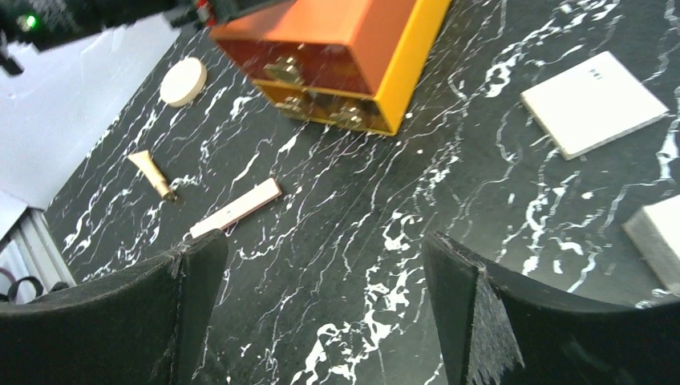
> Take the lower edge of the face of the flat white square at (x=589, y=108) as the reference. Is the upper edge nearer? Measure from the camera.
no
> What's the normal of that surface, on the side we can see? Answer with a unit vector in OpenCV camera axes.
(-0.38, -0.35, -0.85)
